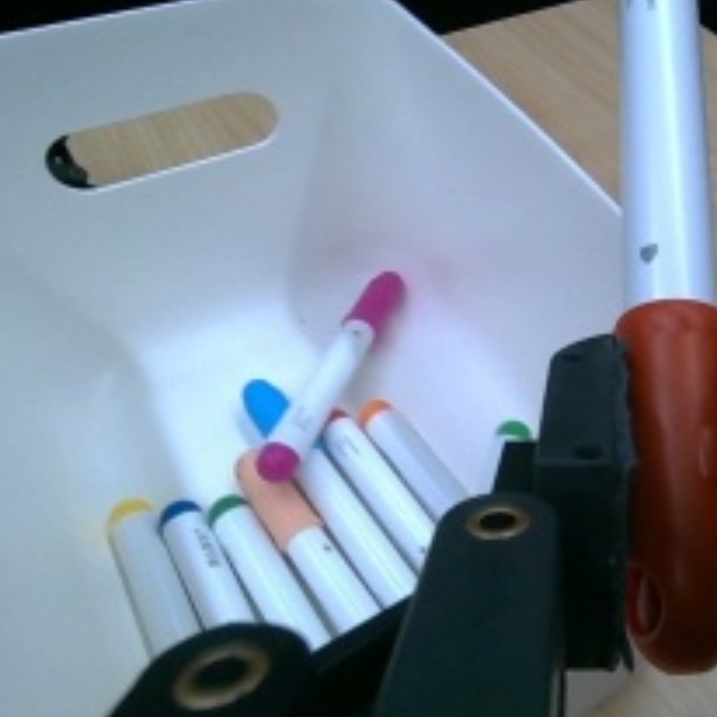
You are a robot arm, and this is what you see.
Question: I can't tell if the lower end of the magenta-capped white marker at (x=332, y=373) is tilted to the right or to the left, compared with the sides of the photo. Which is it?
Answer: Left.

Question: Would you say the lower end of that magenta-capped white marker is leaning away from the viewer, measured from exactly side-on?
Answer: No.

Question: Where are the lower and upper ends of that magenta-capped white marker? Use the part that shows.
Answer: (x=267, y=479) and (x=395, y=273)

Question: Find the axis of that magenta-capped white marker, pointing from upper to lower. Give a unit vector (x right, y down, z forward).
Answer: (-0.35, 0.62, -0.71)

